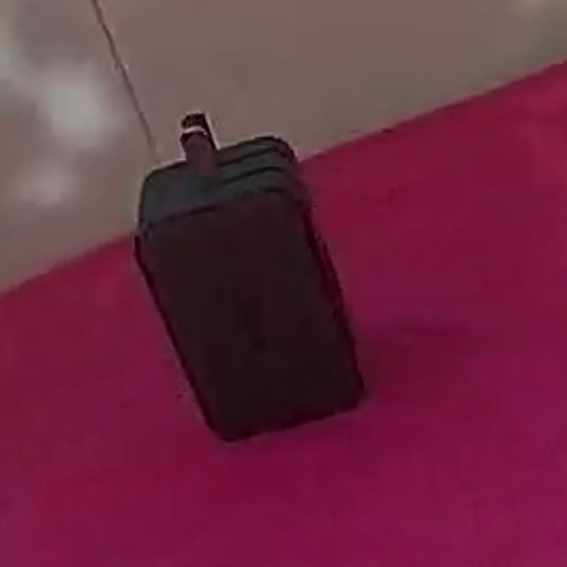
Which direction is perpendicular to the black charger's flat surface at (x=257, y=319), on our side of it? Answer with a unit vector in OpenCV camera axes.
[0.05, 0.41, -0.91]
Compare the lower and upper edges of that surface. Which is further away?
lower
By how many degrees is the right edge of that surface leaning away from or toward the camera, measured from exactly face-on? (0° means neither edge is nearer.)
away by 2°
